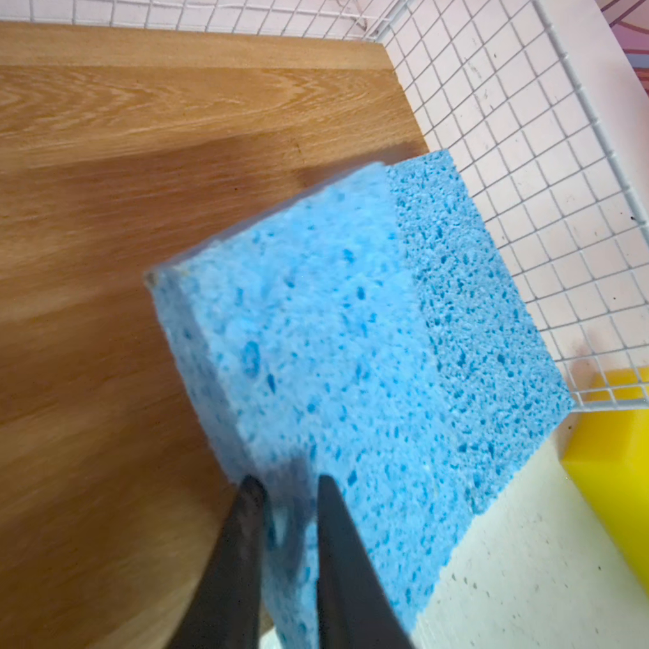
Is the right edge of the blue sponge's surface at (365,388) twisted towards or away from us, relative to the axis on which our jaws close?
Away

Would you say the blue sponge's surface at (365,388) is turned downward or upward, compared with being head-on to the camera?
Up

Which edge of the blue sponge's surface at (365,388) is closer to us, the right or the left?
Left

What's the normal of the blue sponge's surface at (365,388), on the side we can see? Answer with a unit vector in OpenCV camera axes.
(0.71, -0.19, -0.67)

